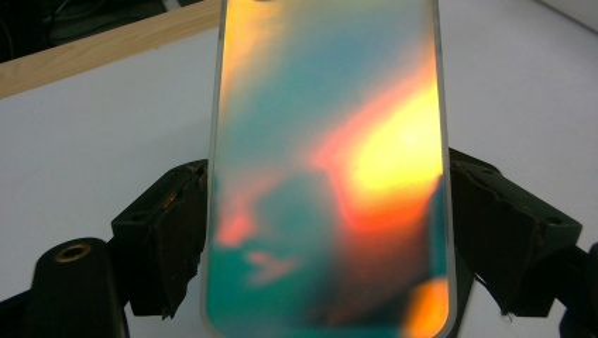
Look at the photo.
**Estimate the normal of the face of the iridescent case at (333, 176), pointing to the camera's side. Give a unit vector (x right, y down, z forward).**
[0.02, -0.09, -1.00]

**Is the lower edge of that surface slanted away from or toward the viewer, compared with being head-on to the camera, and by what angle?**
4° toward the viewer

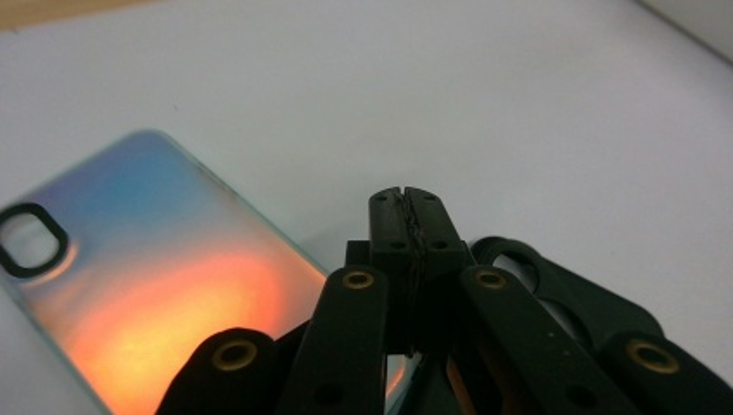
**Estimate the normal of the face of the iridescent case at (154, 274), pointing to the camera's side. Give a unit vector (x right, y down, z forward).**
[0.12, -0.52, -0.85]

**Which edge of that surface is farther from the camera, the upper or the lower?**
The upper edge

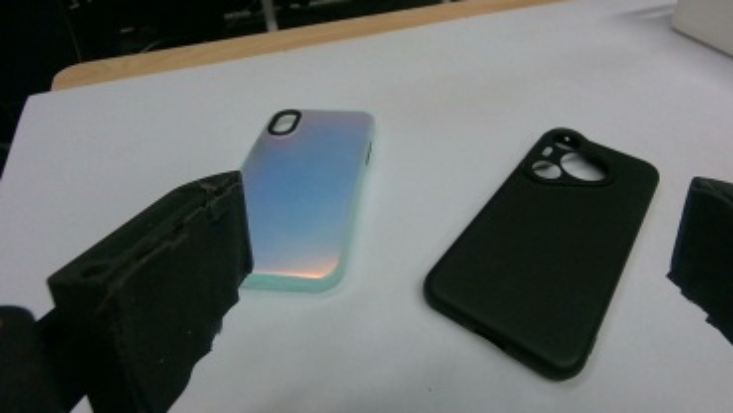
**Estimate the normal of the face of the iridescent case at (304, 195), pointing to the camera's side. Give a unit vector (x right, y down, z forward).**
[-0.05, -0.68, -0.73]

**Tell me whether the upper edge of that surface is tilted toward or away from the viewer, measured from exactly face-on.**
Away from the viewer

